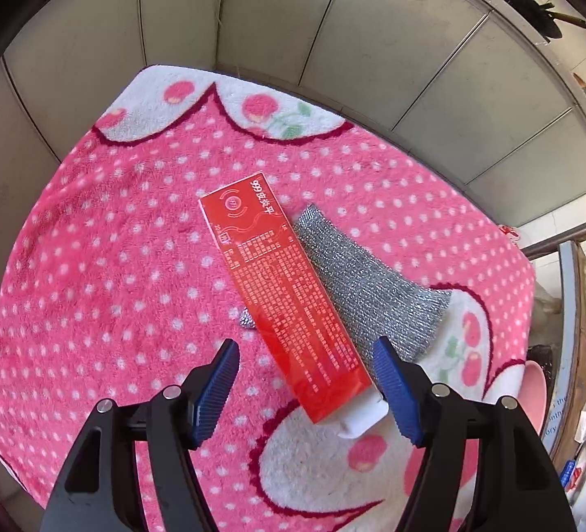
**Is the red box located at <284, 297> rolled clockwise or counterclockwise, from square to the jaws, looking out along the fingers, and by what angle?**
counterclockwise by 28°

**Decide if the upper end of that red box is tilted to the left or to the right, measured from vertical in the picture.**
to the left

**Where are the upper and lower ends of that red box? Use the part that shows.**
<232, 182> and <341, 409>

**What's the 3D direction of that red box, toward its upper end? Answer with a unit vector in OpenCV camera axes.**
x=-0.43, y=-0.89, z=0.15

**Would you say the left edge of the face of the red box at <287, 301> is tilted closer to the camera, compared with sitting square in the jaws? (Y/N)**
Y

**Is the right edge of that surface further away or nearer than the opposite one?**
further away

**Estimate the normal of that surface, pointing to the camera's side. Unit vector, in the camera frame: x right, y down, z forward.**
x=0.19, y=-0.26, z=-0.95

